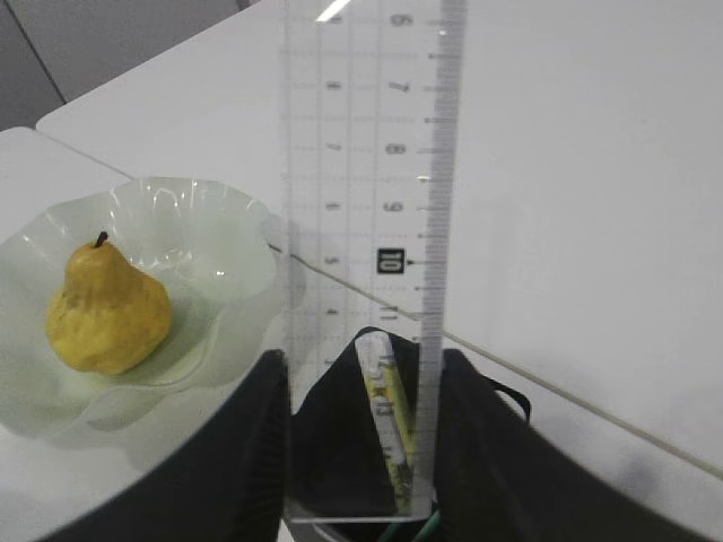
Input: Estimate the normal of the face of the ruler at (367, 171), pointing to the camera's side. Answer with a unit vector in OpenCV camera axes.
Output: x=-0.01, y=0.30, z=-0.95
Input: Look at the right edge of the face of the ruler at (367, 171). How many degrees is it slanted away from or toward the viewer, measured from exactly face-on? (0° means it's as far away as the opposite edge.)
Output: 0 degrees
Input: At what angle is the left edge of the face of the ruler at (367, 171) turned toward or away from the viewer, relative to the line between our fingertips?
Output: 2 degrees away
